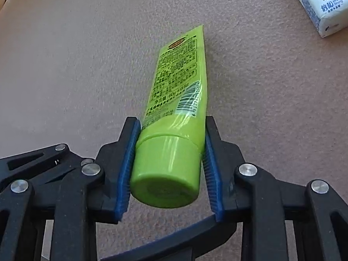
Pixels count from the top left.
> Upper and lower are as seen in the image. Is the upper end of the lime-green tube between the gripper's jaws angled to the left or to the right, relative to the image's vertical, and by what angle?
8 degrees right.
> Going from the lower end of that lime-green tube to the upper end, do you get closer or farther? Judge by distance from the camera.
Farther.
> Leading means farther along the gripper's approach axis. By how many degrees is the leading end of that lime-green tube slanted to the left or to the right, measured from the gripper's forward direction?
7 degrees right.
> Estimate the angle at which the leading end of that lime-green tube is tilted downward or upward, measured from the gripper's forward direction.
13 degrees up.
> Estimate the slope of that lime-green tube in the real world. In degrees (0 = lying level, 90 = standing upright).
34 degrees.
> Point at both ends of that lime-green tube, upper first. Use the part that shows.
x=188, y=23 and x=161, y=207
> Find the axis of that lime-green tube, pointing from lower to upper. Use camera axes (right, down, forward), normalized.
[0.10, -0.69, 0.72]
